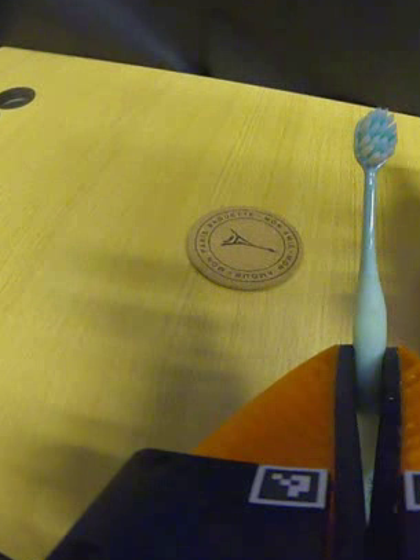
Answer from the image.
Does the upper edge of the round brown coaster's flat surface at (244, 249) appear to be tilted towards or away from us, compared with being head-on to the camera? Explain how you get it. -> Normal (right, down, forward): (-0.01, -0.60, -0.80)
Result: Away from us.
